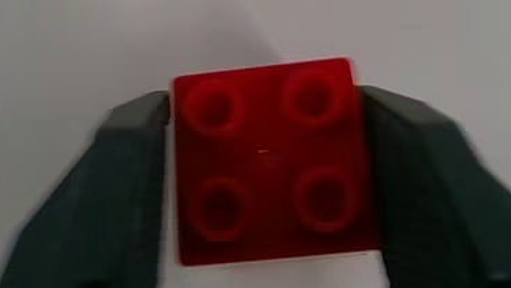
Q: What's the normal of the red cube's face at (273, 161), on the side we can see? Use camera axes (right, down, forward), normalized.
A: x=-0.06, y=-0.11, z=-0.99
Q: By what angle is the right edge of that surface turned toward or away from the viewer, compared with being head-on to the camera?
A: Toward the viewer by 2°
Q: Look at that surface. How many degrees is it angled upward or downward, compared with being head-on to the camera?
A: Upward by 5°
